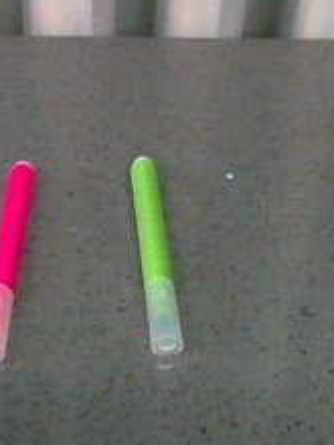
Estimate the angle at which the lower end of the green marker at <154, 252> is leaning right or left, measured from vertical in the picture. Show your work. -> Ends: lower <169, 354>; upper <140, 156>
Result: 8 degrees right
